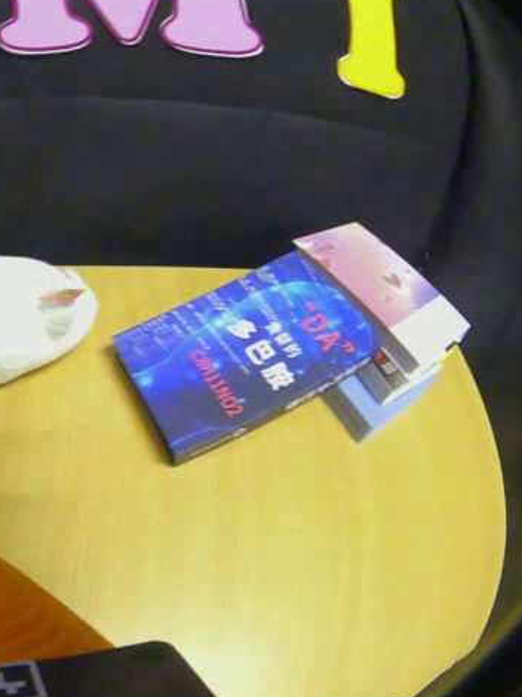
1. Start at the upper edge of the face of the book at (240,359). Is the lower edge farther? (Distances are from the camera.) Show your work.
Normal (right, down, forward): (0.09, -0.57, -0.82)
Result: No.
